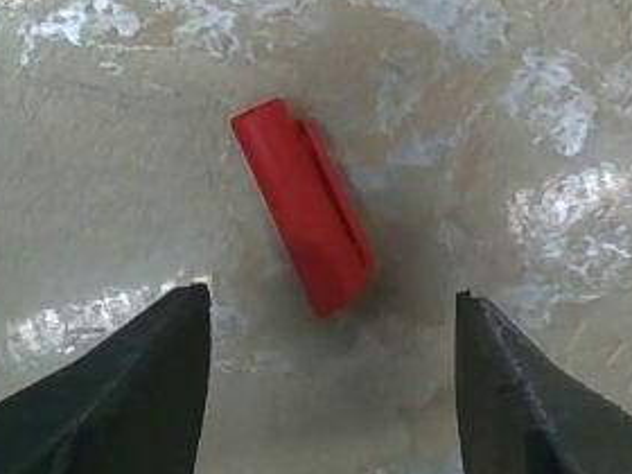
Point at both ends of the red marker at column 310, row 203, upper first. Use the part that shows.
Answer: column 263, row 104 and column 357, row 303
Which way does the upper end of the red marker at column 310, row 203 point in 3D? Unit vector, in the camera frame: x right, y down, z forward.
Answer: x=-0.42, y=-0.88, z=-0.20
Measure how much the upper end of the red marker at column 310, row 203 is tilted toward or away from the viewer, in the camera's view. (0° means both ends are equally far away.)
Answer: Toward by 9 deg.
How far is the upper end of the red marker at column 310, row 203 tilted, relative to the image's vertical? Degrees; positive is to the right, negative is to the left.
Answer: -25
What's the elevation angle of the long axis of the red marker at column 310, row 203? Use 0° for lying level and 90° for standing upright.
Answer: 1 deg.
